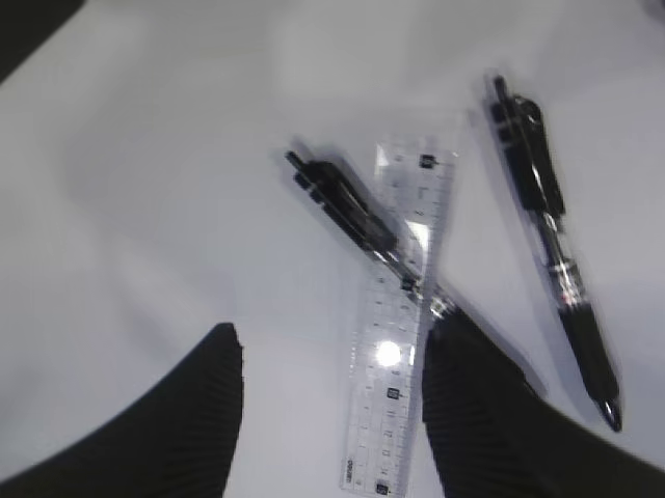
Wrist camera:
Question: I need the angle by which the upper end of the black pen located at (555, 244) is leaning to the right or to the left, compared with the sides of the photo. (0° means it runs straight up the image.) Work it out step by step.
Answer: Ends: upper (504, 74); lower (612, 431)
Result: 17 degrees to the left

